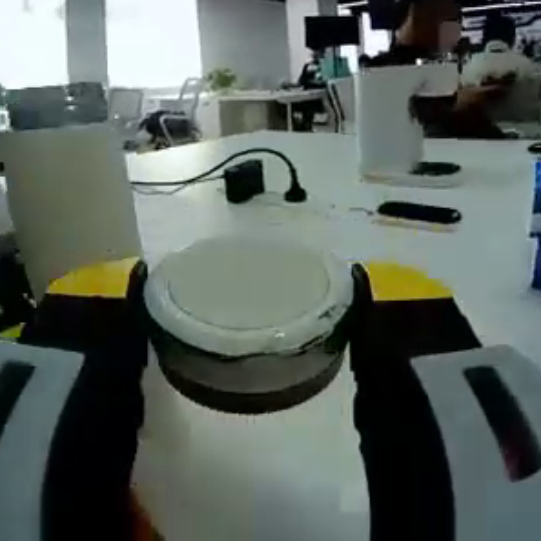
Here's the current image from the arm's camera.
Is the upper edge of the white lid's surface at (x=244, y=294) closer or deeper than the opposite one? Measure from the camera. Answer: deeper
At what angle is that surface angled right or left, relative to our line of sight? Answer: 2 degrees left
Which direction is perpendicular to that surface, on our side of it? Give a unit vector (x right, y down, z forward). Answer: [0.01, -0.73, -0.69]
